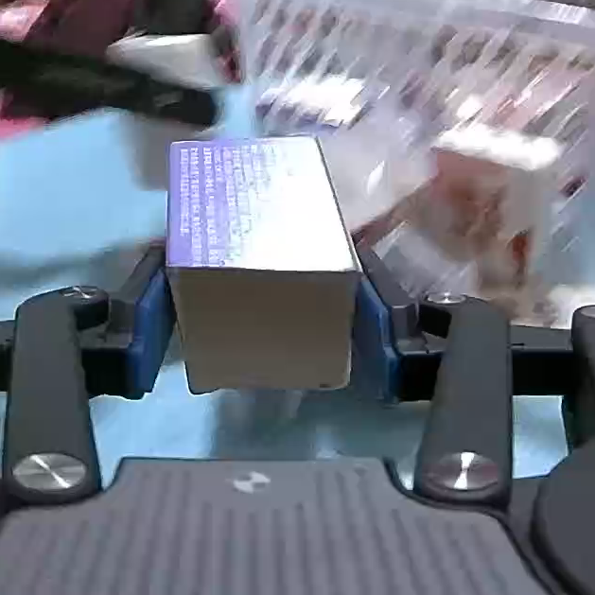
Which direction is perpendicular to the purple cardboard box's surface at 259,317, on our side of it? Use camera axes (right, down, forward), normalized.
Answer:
[0.00, 0.57, -0.82]
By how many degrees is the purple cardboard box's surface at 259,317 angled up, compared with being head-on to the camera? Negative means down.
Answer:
-37
